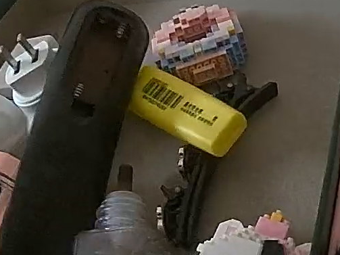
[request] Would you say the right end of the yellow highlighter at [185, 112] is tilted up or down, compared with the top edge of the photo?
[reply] Down.
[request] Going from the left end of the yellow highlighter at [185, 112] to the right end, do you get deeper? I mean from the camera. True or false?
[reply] False.
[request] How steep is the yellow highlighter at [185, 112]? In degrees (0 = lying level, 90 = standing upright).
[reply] 3 degrees.
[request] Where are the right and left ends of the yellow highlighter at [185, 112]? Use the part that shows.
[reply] [238, 140] and [132, 83]
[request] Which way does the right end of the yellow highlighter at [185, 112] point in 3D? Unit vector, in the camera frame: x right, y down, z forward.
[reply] [0.60, 0.36, -0.71]
